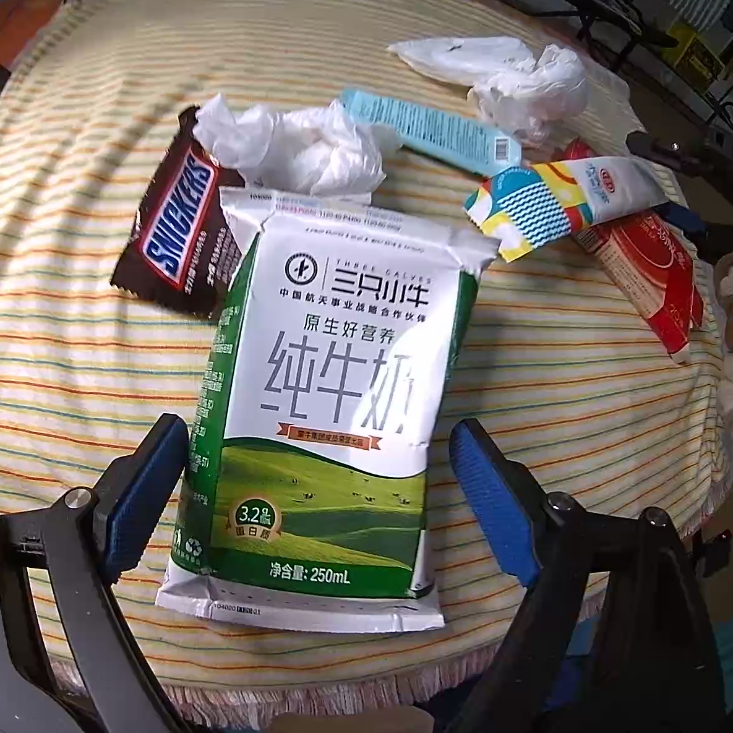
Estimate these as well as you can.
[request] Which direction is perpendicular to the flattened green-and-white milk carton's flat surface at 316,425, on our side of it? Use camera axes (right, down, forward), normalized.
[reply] (0.14, -0.08, -0.99)
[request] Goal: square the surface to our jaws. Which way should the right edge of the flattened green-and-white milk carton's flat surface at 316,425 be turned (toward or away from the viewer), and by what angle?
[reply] 0 deg
